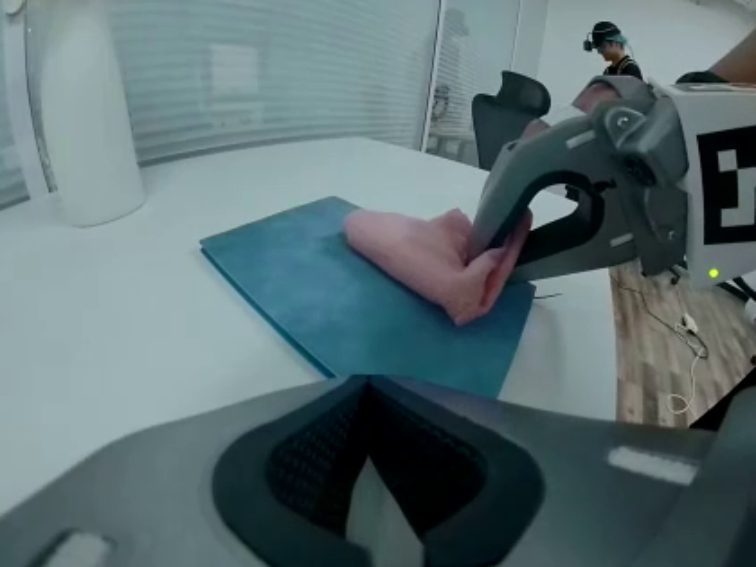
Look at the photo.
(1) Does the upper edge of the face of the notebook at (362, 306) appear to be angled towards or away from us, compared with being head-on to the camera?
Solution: away
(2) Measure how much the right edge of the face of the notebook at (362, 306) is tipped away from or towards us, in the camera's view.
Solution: 7 deg away
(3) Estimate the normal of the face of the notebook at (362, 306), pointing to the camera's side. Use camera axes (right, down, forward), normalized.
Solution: [0.13, -0.75, -0.66]
